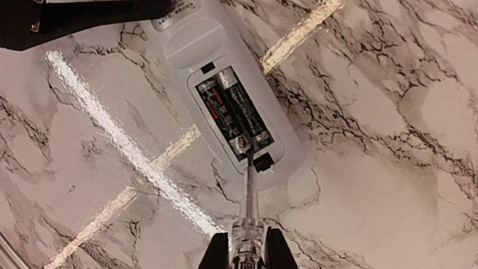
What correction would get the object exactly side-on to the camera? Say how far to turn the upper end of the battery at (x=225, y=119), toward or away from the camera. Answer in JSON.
{"turn": "away", "degrees": 5}
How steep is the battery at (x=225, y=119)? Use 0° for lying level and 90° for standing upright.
0°.
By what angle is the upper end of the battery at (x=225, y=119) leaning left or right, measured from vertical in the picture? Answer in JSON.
{"direction": "left", "degrees": 31}
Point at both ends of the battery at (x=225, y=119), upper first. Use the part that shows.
(x=203, y=81) and (x=247, y=156)
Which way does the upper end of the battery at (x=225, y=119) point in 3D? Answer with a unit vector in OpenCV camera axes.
(-0.51, -0.85, -0.15)
